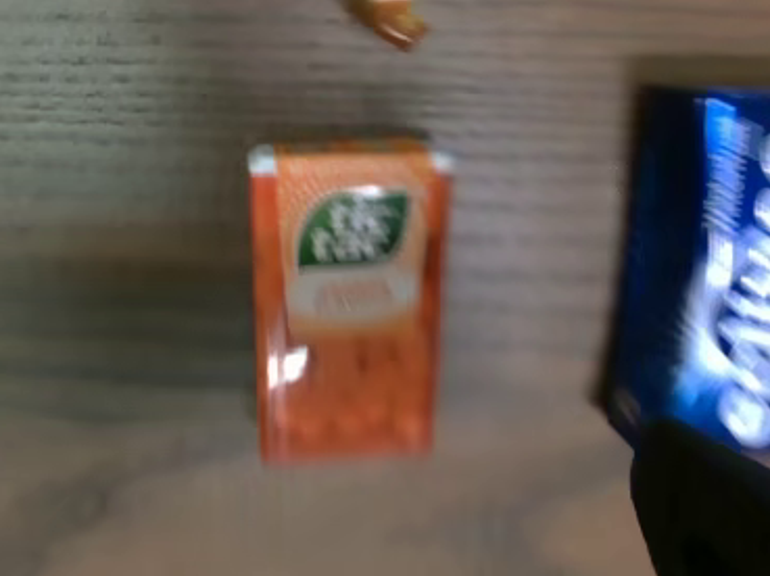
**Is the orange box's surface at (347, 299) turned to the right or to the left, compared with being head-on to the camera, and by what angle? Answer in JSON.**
{"direction": "right", "degrees": 13}

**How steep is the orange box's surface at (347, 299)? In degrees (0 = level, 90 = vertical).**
2 degrees

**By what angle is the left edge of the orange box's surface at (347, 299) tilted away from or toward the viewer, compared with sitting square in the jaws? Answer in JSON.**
{"direction": "toward", "degrees": 12}

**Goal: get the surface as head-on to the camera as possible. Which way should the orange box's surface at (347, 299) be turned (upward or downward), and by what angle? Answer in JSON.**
{"turn": "up", "degrees": 23}

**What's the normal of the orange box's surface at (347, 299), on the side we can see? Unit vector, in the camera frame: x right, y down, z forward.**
x=0.26, y=0.36, z=-0.89

